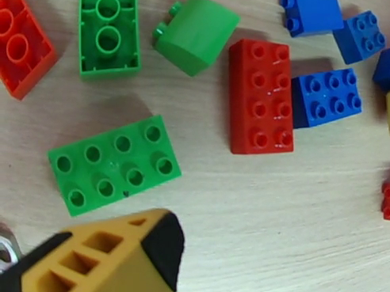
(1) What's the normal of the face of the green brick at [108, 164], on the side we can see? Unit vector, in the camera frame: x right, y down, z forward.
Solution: (0.31, -0.03, -0.95)
